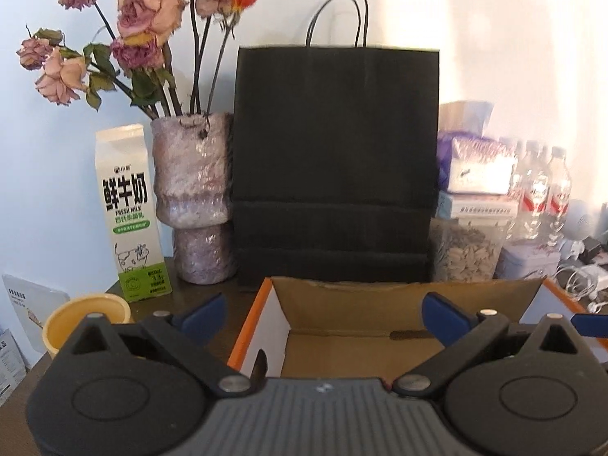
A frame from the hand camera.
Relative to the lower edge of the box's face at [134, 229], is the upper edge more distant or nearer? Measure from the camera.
nearer
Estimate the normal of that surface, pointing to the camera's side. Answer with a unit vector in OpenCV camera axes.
x=0.54, y=0.27, z=-0.80
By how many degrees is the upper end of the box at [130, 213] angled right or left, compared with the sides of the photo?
9 deg left
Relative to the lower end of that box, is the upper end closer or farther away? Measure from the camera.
closer
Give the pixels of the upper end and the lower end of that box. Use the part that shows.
[122, 126] and [149, 298]
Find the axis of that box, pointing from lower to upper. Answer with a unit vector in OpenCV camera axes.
x=-0.03, y=-0.95, z=-0.30
